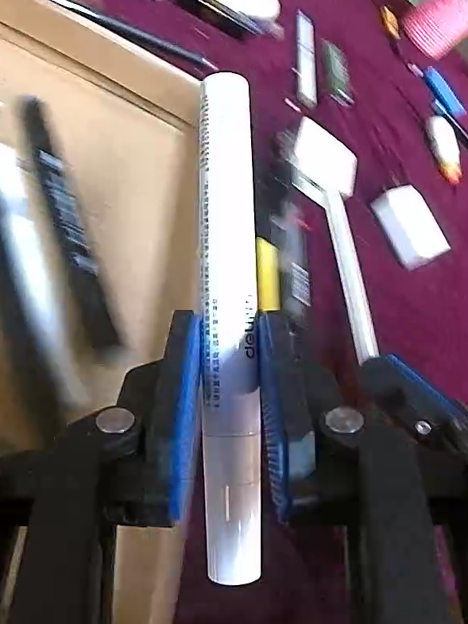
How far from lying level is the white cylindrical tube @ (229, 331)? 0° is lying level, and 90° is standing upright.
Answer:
13 deg.
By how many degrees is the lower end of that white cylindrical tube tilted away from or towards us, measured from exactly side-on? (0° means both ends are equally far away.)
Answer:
Towards us by 5 deg.
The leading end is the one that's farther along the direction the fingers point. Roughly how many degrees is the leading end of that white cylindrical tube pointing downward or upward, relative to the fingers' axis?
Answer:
Upward by 55 deg.
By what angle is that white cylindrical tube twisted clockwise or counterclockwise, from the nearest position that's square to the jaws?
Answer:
Counterclockwise by 2 deg.
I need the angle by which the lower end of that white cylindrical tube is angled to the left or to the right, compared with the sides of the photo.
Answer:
To the right by 1 deg.
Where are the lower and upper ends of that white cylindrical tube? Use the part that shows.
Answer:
(236, 586) and (223, 72)
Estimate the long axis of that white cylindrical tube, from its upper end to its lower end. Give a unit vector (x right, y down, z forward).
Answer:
x=0.03, y=0.99, z=-0.11
